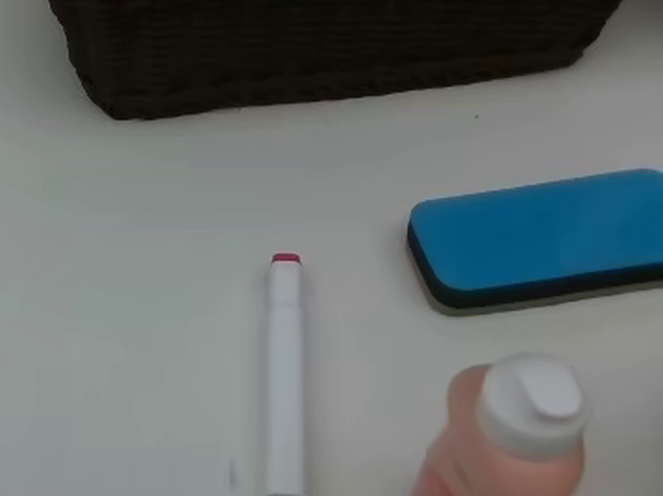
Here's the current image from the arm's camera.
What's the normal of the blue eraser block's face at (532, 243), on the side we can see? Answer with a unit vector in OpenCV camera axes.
(0.12, -0.67, -0.73)

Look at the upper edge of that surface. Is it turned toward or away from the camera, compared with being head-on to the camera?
Away from the camera

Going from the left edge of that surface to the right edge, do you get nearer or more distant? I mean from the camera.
More distant

